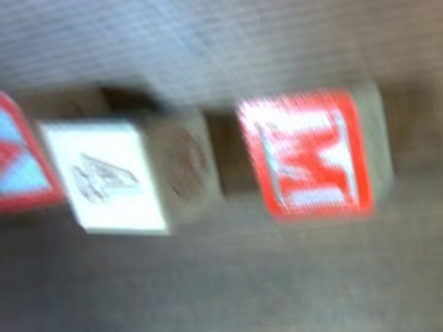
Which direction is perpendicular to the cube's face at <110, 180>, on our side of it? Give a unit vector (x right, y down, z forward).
(-0.50, 0.28, -0.82)
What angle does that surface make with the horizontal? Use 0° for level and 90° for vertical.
1°.
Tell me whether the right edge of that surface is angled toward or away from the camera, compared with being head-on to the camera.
Toward.
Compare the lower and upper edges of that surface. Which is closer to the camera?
Upper.
